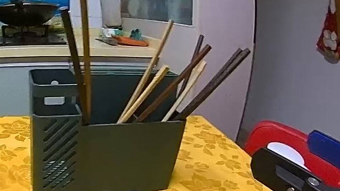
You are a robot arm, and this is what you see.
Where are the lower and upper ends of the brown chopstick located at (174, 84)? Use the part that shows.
(136, 122) and (209, 45)
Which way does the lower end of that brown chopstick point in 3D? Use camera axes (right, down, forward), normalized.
[-0.72, 0.68, 0.10]
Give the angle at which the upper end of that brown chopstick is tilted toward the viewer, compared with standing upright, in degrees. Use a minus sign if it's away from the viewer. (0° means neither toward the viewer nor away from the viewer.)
-8
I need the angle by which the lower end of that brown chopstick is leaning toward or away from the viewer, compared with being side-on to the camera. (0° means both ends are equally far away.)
4° away
